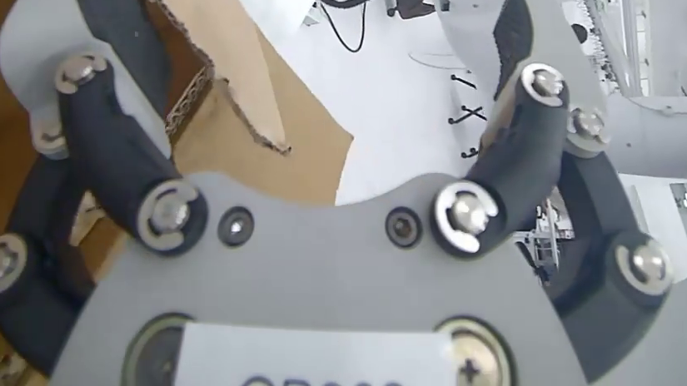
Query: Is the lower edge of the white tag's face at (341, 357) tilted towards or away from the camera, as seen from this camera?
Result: towards the camera
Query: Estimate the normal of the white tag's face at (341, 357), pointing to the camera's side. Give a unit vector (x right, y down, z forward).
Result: x=0.02, y=-0.45, z=-0.89
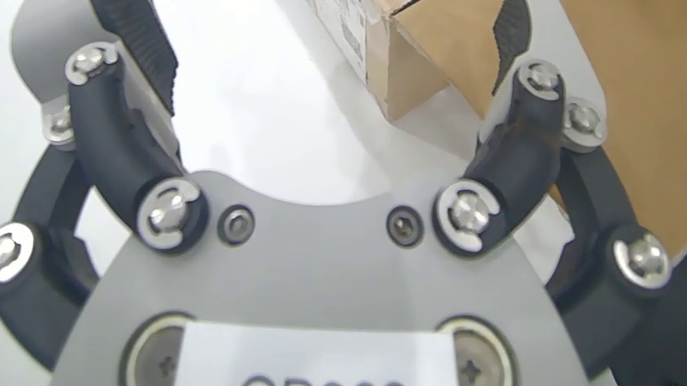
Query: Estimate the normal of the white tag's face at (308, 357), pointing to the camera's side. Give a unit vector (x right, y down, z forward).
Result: x=-0.01, y=-0.10, z=-1.00
